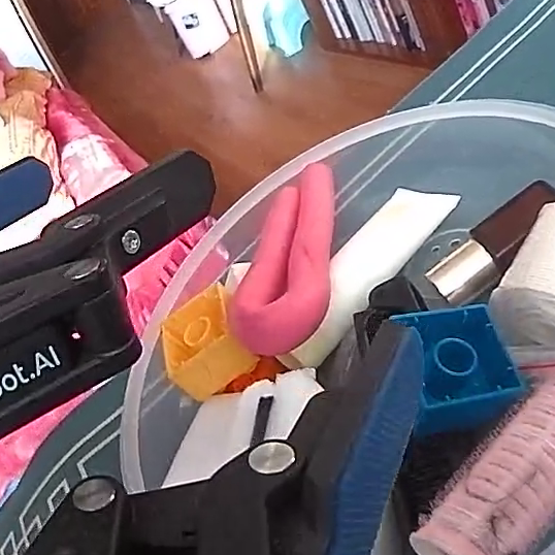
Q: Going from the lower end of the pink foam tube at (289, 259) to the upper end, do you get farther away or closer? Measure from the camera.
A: Farther away.
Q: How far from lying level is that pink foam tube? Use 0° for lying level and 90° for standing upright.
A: 12°.
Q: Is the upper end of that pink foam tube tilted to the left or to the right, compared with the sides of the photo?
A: Right.
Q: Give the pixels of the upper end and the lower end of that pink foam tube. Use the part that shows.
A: (316, 161) and (267, 357)
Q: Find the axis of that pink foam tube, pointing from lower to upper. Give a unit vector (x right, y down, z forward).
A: x=0.16, y=-0.57, z=0.81
